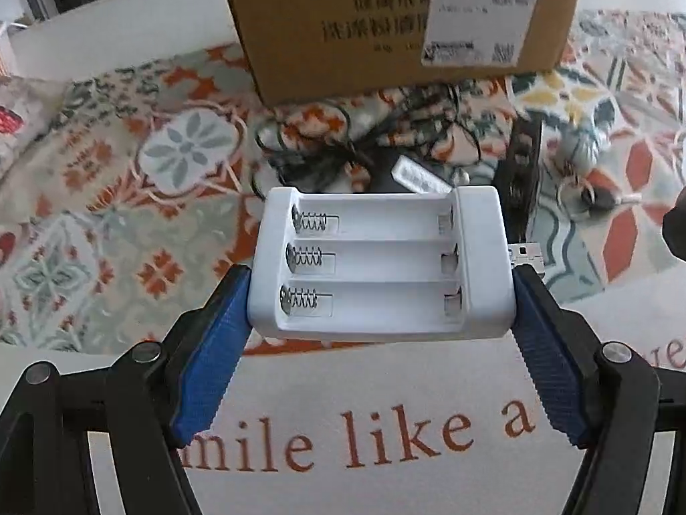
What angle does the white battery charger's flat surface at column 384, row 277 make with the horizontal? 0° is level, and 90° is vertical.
7°
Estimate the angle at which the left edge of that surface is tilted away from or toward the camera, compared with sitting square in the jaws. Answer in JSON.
{"direction": "away", "degrees": 1}
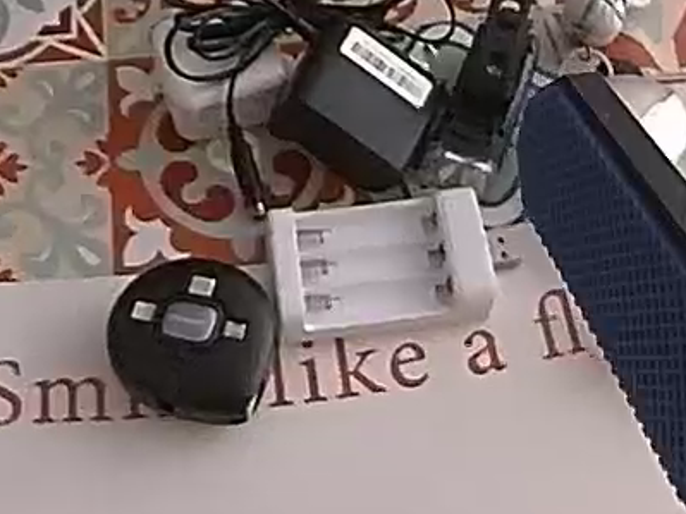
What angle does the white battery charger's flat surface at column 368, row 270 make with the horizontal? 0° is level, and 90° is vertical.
8°
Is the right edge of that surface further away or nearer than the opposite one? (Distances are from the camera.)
Further away
